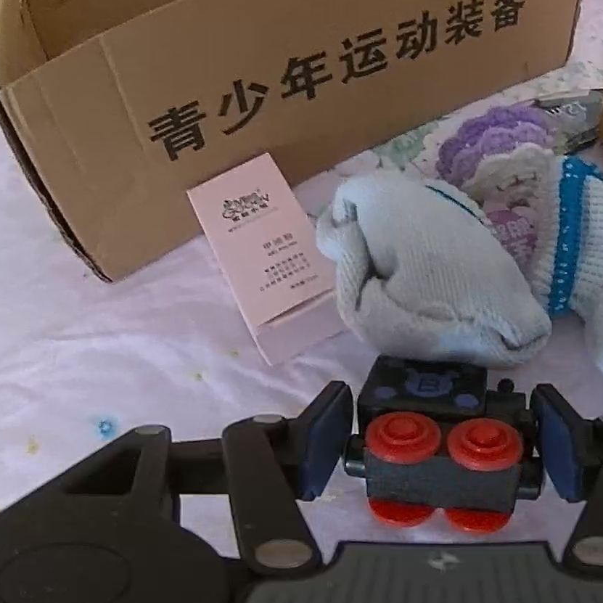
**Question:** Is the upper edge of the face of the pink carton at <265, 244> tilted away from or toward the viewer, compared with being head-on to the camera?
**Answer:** away

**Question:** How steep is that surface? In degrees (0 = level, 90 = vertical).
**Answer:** 1 deg

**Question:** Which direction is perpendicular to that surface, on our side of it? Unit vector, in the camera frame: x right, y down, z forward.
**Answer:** x=-0.17, y=-0.55, z=-0.82

